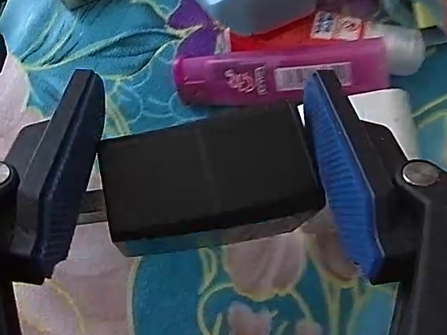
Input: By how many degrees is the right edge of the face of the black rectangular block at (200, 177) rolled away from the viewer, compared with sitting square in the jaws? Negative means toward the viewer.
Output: -9
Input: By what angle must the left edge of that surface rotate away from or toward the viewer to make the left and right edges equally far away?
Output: Turn it toward the viewer by 9°
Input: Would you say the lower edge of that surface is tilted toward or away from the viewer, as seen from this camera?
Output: Toward the viewer
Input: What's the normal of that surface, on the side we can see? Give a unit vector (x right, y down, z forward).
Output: (-0.11, -0.28, -0.95)
